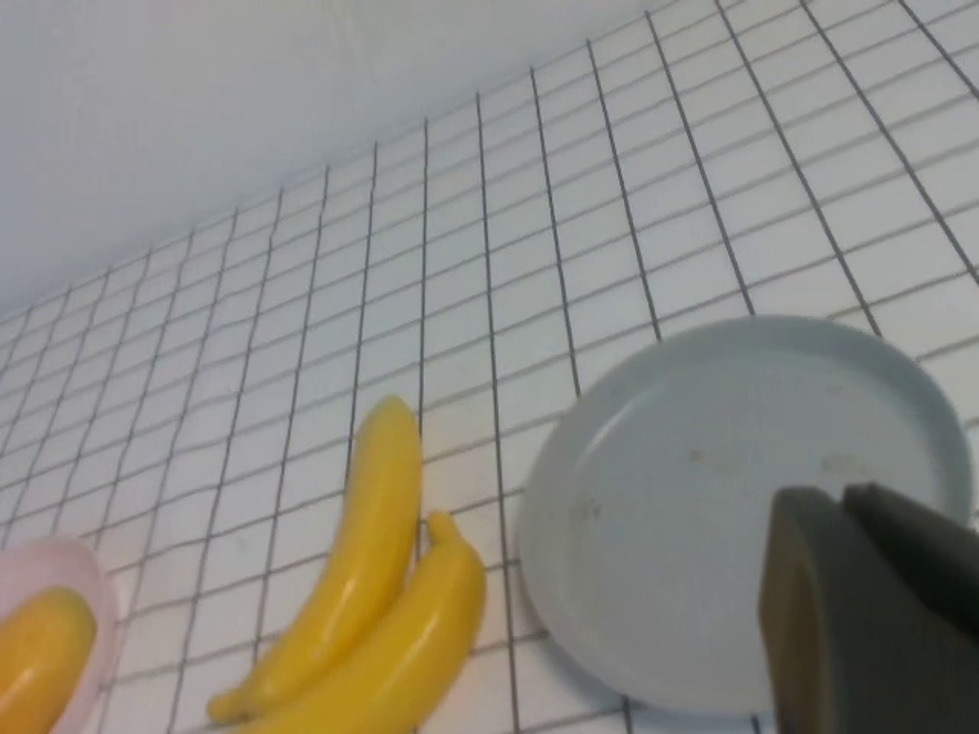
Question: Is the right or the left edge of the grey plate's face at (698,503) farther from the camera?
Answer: left

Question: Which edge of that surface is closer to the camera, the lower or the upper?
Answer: lower

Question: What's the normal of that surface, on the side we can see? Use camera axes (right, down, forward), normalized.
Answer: (-0.45, -0.60, -0.66)

